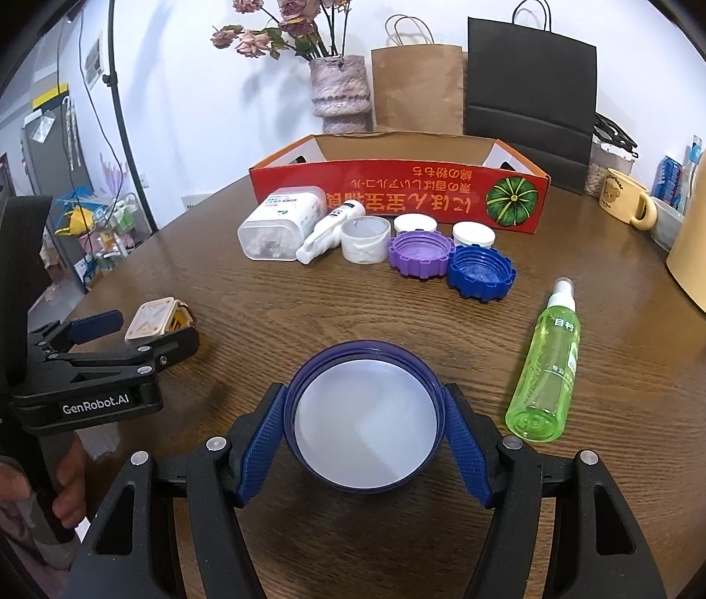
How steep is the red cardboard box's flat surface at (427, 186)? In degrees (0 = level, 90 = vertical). 87 deg
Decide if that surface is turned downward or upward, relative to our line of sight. Downward
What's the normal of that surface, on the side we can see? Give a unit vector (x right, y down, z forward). x=-0.18, y=0.70, z=-0.69
